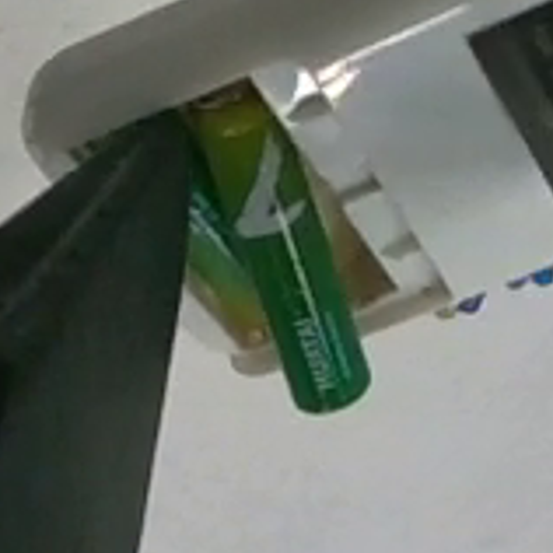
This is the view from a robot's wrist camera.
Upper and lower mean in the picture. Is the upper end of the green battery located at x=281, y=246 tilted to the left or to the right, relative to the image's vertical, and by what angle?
20 degrees left.

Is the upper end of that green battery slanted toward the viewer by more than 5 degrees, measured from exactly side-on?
Yep.

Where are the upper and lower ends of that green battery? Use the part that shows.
x=224, y=90 and x=341, y=408

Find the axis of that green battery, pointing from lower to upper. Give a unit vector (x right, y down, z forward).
x=-0.31, y=-0.81, z=-0.50

